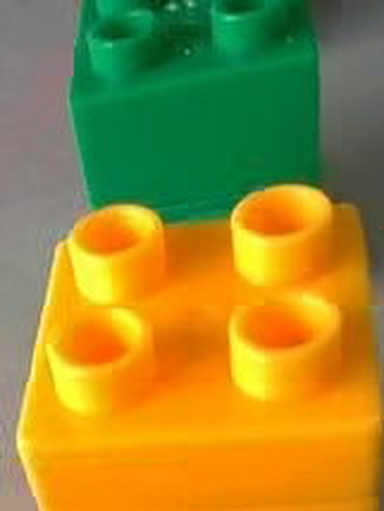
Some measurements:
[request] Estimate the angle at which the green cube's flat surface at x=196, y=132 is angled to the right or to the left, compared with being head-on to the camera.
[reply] 2 degrees right
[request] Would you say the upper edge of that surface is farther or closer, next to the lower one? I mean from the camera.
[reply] closer
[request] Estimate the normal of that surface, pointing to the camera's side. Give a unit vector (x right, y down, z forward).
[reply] x=0.03, y=0.49, z=-0.87
